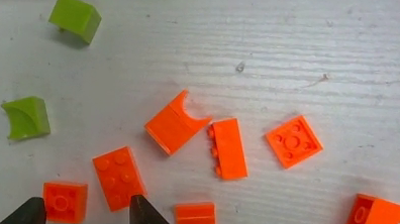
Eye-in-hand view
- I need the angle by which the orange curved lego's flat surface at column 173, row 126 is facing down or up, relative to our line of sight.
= up by 2 degrees
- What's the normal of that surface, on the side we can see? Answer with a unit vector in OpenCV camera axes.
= [0.02, -0.07, -1.00]
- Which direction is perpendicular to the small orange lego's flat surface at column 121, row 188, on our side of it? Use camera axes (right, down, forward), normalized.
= [0.04, -0.05, -1.00]
